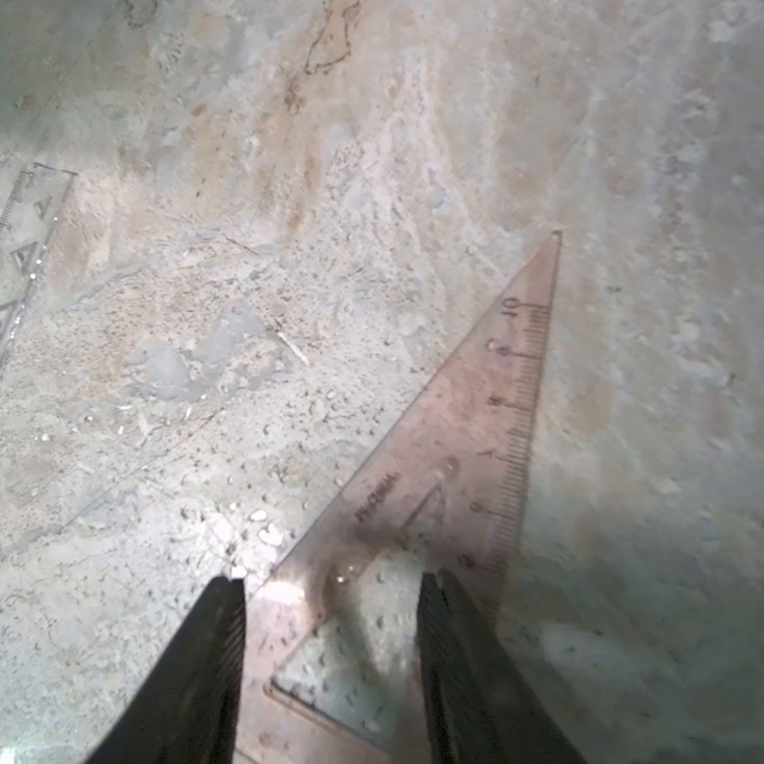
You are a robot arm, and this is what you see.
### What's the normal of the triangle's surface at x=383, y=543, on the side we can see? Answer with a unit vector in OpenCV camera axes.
(-0.27, -0.09, -0.96)

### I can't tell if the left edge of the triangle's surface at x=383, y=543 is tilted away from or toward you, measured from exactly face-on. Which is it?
away

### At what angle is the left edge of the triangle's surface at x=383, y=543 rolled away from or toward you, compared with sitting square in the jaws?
22° away

